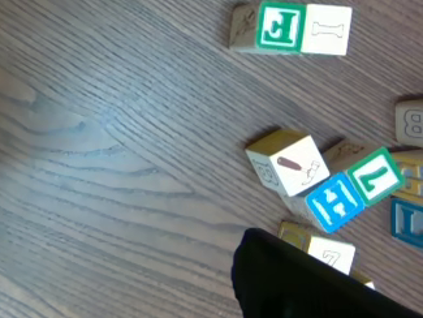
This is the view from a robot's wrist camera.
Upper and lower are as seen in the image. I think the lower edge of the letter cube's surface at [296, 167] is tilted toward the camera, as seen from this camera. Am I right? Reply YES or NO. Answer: NO
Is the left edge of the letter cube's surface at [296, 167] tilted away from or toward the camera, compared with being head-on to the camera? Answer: toward
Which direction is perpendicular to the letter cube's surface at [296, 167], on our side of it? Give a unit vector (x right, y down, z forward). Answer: [0.43, 0.16, -0.89]
